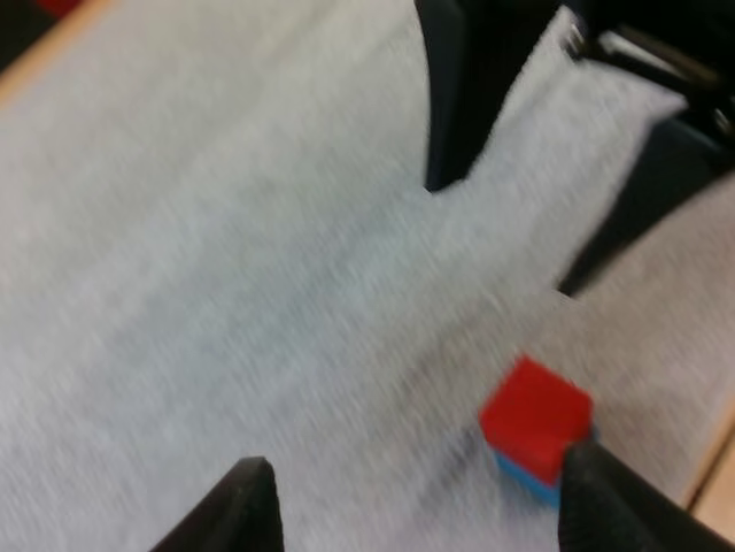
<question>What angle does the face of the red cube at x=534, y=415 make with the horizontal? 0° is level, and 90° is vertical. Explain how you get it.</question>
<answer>Normal (right, down, forward): [-0.28, -0.47, -0.84]
Up: [-0.24, -0.51, -0.83]
Result: 3 deg</answer>
